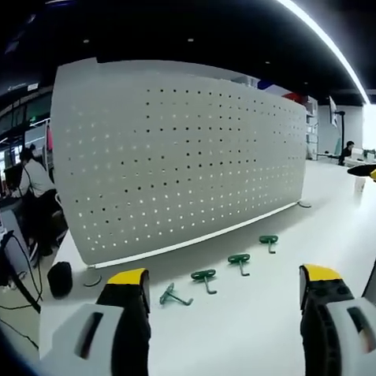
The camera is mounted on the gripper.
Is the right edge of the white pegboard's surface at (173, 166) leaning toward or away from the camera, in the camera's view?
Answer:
away
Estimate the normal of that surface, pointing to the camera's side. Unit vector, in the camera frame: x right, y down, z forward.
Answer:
(0.37, 0.24, -0.90)
